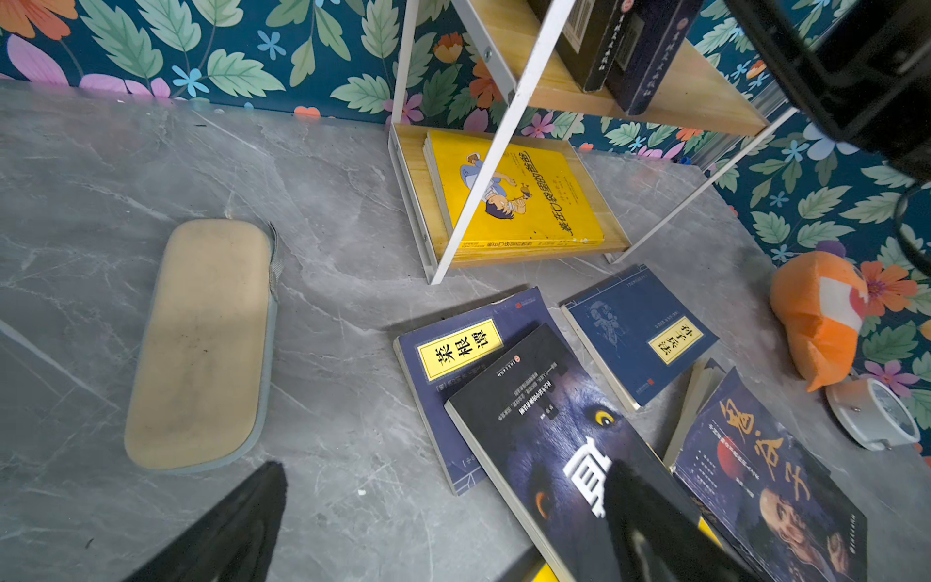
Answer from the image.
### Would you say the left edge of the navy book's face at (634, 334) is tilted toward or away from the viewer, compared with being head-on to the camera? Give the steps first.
Normal (right, down, forward): [0.28, -0.56, -0.78]
Result: toward the viewer

